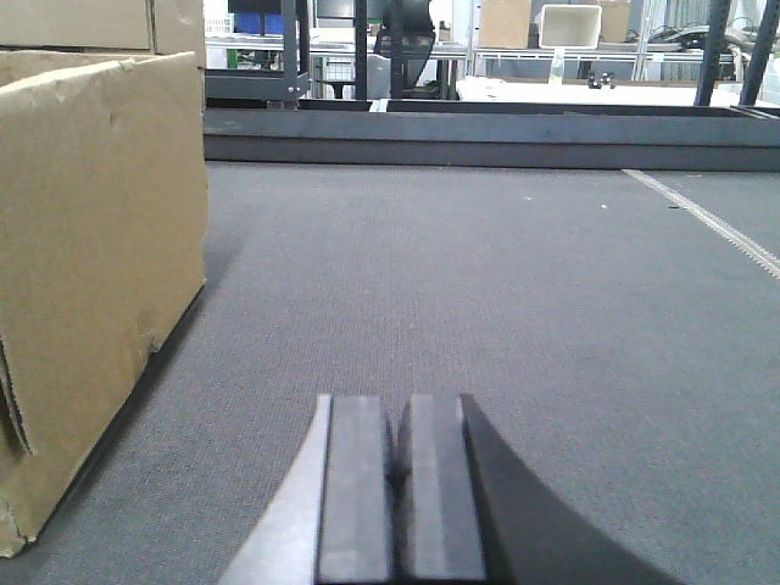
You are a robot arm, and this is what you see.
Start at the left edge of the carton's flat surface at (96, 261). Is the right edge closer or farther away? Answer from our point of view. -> Farther away.
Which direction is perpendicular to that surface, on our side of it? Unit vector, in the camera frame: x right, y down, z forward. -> [1.00, 0.07, 0.04]
